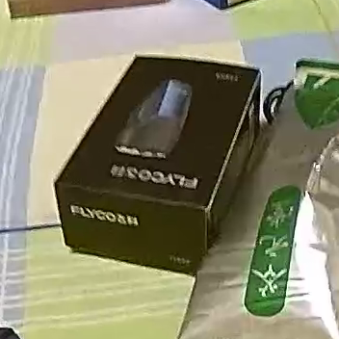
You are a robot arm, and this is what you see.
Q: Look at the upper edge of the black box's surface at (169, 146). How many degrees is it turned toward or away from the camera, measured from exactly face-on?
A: away from the camera by 51 degrees
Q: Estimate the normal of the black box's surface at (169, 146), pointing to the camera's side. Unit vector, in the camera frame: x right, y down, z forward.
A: (-0.05, -0.76, -0.65)
